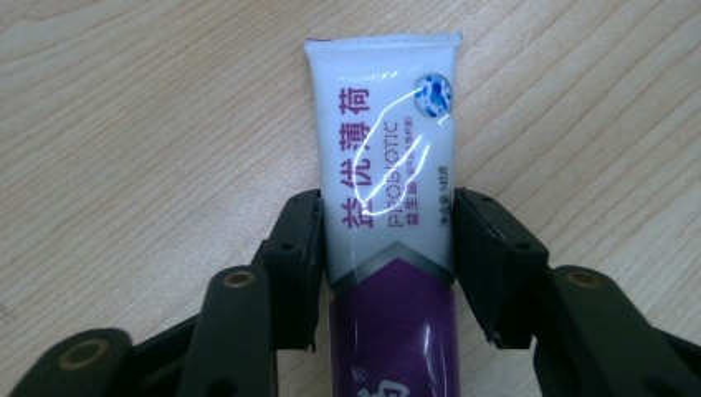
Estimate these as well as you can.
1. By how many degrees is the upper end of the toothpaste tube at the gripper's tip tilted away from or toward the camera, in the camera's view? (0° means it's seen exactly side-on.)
6° away from the camera
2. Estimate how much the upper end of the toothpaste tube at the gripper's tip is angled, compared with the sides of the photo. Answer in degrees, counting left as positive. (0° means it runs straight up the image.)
4
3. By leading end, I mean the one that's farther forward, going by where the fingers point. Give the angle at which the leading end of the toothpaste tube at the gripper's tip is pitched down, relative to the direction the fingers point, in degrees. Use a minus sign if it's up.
-65
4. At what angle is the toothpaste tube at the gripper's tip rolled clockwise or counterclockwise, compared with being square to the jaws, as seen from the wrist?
4° counterclockwise
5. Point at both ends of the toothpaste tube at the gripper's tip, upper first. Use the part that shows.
[375, 33] and [401, 396]
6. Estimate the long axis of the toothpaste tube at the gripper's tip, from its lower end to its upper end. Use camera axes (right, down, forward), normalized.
[-0.06, -0.99, 0.12]
